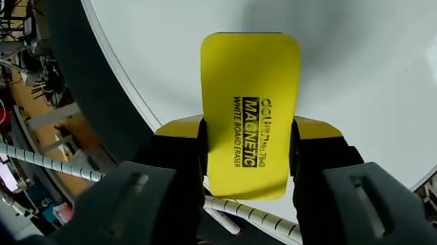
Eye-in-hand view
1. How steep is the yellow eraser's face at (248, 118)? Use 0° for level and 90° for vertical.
4 degrees
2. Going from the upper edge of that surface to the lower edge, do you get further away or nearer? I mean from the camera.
further away
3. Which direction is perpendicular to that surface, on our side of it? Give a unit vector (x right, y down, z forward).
(-0.19, 0.43, -0.88)
